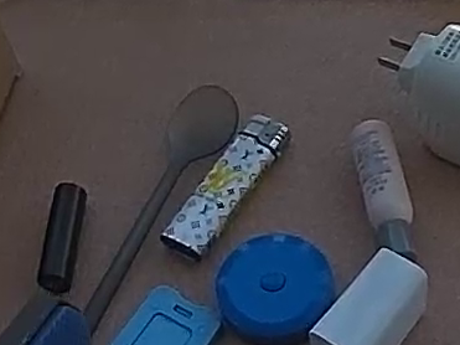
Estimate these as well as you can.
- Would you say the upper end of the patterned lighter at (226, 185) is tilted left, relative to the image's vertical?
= Nope.
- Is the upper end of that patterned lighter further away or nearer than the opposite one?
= Further away.
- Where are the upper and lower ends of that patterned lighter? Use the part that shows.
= (276, 117) and (177, 252)
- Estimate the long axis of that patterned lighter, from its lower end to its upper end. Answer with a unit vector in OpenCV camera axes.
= [0.53, -0.71, 0.45]
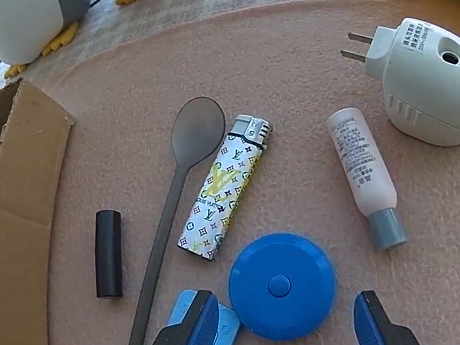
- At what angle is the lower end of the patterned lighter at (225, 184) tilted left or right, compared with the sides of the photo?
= Left by 25 degrees.
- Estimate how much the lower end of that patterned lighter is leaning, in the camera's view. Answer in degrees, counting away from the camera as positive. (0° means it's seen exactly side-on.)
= -13
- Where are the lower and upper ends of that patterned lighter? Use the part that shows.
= (194, 253) and (257, 116)
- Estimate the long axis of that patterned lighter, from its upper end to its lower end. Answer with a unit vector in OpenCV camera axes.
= [-0.41, 0.88, -0.25]
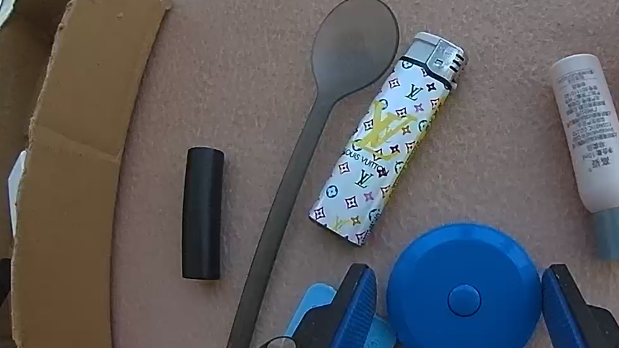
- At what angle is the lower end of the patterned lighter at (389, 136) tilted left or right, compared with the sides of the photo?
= Left by 31 degrees.
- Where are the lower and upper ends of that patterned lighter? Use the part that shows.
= (332, 234) and (449, 40)
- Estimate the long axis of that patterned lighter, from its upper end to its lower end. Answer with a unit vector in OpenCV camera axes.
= [-0.51, 0.86, 0.00]
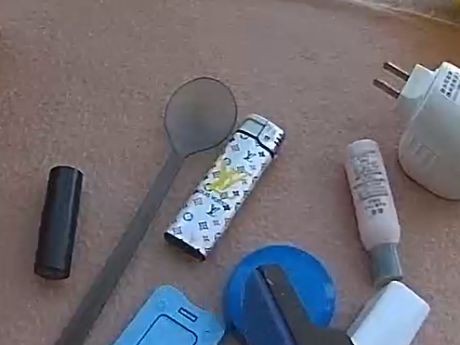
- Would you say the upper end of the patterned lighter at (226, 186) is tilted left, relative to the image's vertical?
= Nope.
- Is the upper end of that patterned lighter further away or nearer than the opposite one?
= Further away.
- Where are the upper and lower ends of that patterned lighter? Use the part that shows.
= (271, 121) and (180, 250)
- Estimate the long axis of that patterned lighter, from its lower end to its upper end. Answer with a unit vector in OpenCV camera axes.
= [0.50, -0.71, 0.49]
